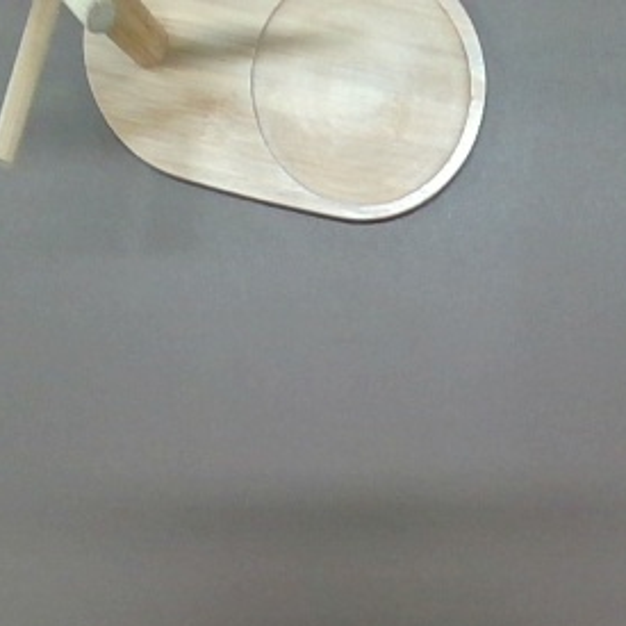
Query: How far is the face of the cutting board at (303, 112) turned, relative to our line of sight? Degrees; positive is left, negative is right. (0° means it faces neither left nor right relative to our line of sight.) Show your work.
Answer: Normal (right, down, forward): x=-0.10, y=0.05, z=-0.99
Result: 6
